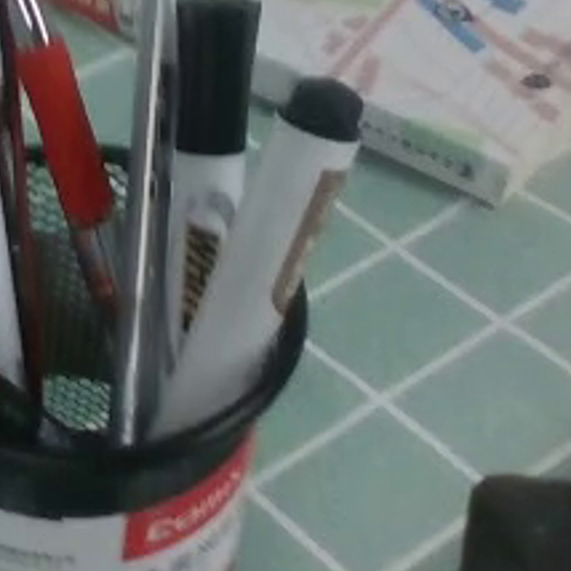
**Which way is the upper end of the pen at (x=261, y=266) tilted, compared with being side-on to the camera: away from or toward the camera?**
toward

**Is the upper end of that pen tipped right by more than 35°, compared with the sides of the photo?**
no

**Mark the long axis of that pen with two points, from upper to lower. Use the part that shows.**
(x=343, y=84) and (x=180, y=445)

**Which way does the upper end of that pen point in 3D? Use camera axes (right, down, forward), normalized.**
x=0.35, y=-0.76, z=-0.55

